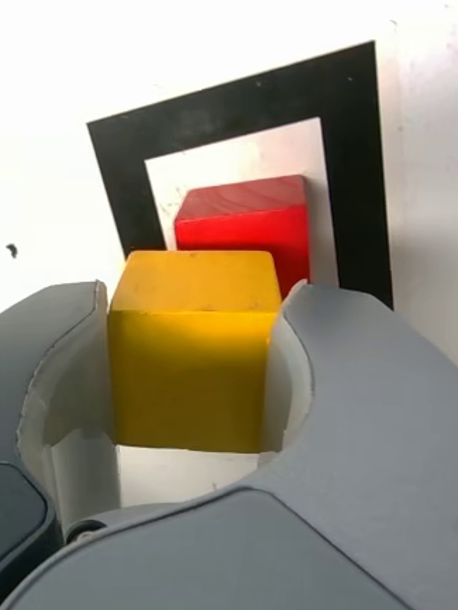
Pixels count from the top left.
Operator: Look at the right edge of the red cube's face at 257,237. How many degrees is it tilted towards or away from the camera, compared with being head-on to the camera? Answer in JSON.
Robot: {"direction": "none", "degrees": 0}
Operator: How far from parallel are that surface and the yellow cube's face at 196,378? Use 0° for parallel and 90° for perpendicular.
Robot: 6°
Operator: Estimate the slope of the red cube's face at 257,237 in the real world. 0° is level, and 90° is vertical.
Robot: 5°
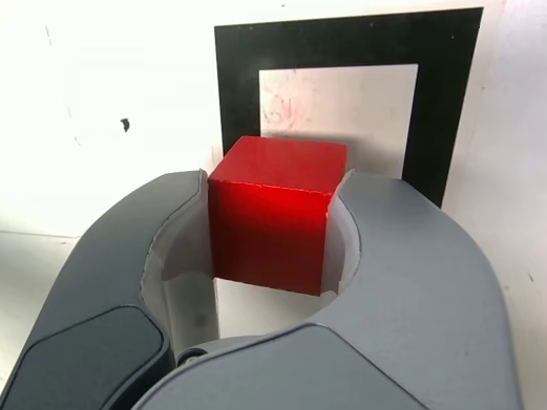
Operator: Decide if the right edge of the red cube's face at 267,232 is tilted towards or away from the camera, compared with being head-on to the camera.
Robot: Towards
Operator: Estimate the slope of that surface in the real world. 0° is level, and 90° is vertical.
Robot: 10°
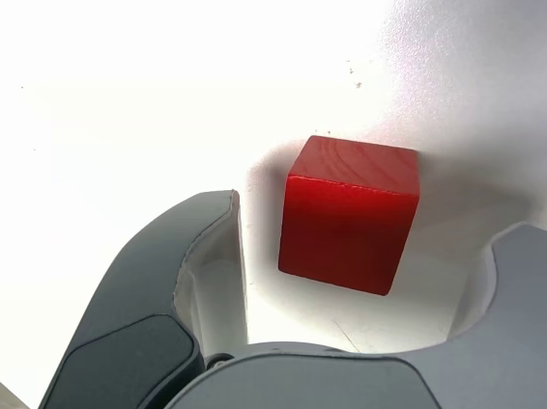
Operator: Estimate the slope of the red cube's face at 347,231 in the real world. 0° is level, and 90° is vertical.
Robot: 3°
